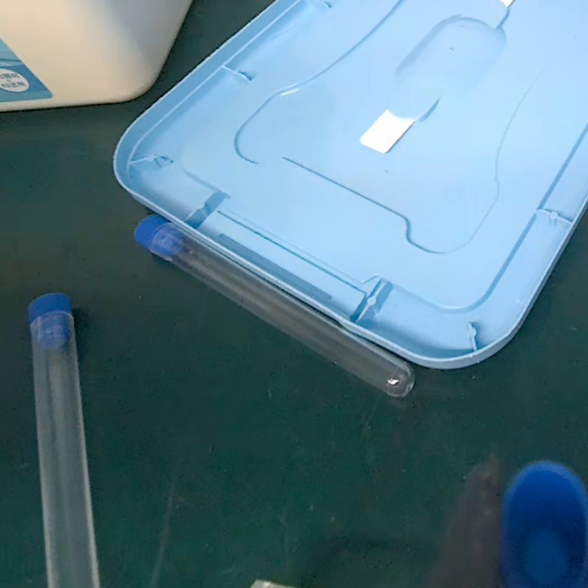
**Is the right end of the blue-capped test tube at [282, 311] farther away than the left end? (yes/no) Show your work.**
Ends: right [411, 389]; left [138, 225]
Axis, left to right (right, down, forward): x=0.73, y=0.44, z=-0.53
Result: No

